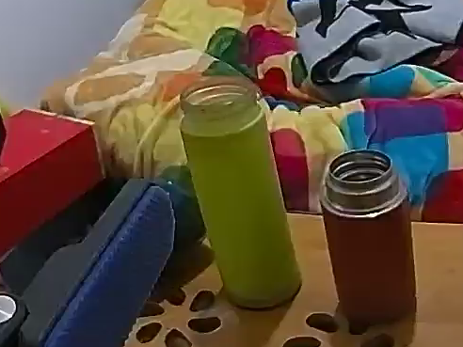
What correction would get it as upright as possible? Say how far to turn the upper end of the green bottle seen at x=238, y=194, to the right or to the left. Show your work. Ends: upper x=214, y=79; lower x=268, y=307
Axis, lower to upper (right, down, forward): x=-0.19, y=-0.86, z=-0.48
Up: x=-0.19, y=-0.84, z=-0.51
Result: 0°
